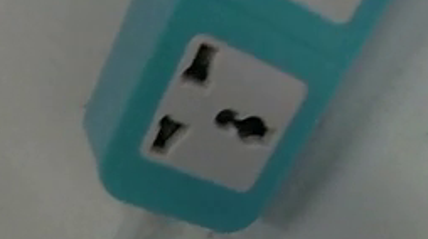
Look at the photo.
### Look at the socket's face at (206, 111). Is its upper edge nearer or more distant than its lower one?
Nearer

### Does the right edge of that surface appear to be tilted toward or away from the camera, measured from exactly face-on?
Away

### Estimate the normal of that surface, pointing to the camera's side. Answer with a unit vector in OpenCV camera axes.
[0.29, 0.44, -0.85]

